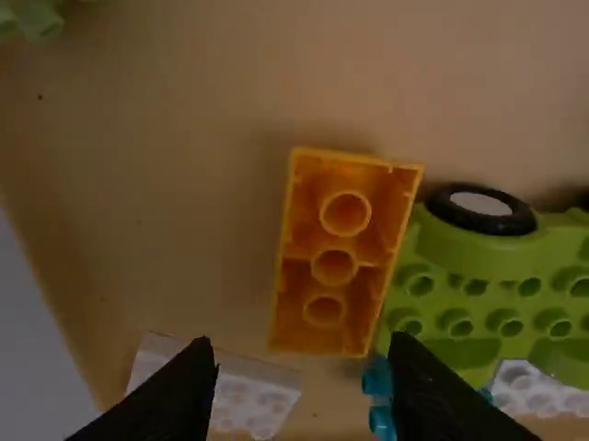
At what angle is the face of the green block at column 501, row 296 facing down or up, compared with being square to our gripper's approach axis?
down by 1°
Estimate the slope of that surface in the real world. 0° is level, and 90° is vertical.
2°
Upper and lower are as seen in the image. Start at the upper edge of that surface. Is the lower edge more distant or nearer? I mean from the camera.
more distant
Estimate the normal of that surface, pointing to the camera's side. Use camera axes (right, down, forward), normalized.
[0.02, 0.45, -0.89]
